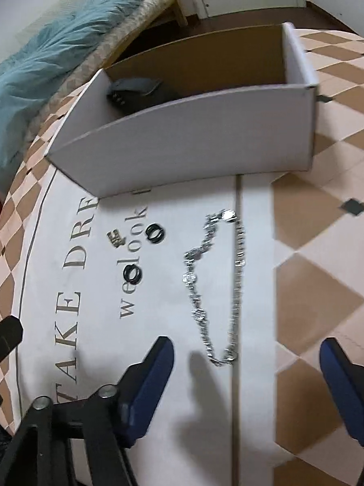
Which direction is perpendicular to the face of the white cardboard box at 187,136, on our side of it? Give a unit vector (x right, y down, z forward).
[-0.08, 0.93, -0.35]
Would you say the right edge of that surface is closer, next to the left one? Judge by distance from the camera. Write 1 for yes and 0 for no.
1
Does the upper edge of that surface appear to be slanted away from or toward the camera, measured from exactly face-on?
toward the camera
